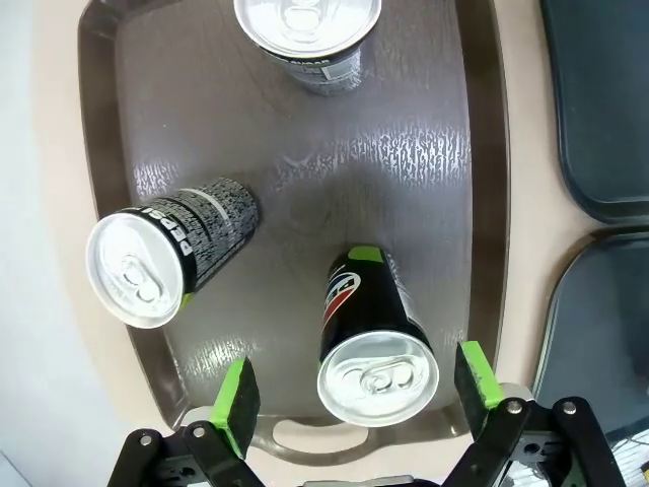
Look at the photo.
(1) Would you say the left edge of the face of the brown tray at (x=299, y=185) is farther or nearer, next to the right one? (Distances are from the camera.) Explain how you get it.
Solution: Normal (right, down, forward): x=-0.08, y=0.30, z=-0.95
Result: Farther
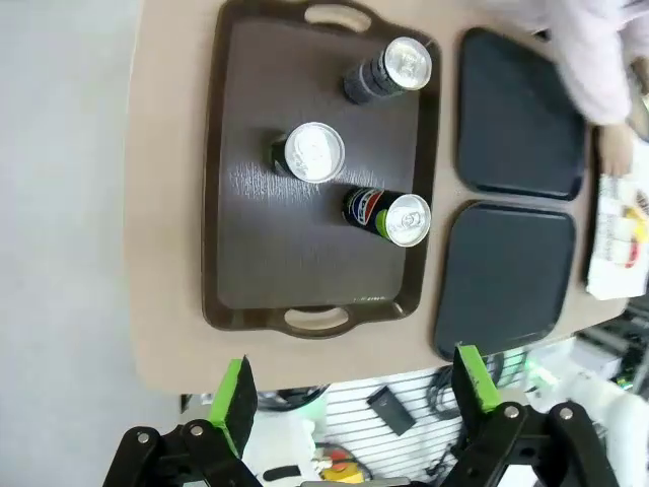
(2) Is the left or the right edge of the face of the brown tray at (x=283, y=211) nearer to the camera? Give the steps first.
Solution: Normal (right, down, forward): x=0.31, y=0.22, z=-0.93
Result: Left
